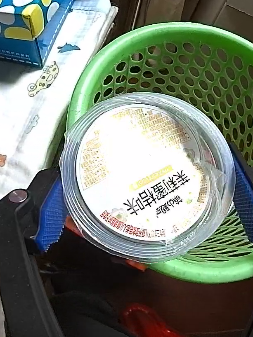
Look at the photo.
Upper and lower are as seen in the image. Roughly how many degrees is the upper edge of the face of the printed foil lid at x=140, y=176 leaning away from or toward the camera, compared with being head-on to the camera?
17° away from the camera
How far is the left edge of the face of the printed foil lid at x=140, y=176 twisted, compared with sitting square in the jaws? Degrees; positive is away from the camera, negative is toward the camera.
-14
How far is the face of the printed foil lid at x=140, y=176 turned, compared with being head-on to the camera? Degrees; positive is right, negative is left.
14
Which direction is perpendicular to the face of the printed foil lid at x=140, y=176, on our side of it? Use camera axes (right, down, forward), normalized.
(0.18, -0.31, -0.93)
